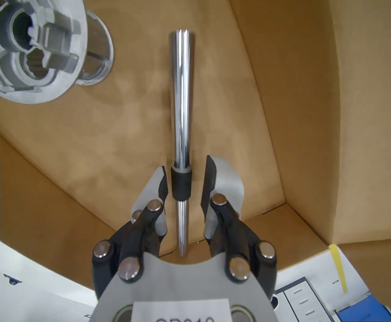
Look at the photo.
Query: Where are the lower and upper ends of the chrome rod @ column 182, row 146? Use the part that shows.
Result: column 182, row 256 and column 182, row 29
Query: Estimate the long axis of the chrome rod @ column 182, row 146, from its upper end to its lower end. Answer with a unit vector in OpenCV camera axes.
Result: (-0.05, 0.87, 0.50)
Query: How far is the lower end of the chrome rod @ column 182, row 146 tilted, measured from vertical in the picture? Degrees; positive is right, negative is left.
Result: 0
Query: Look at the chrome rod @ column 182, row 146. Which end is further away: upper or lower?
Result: Lower.
